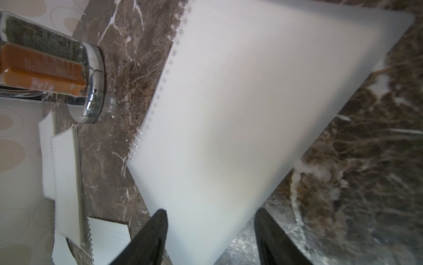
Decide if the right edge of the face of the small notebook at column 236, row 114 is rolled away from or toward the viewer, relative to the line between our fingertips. toward
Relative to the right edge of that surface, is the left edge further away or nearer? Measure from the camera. further away
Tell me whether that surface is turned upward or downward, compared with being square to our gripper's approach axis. up
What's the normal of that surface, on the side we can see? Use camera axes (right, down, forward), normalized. (-0.54, 0.02, -0.84)
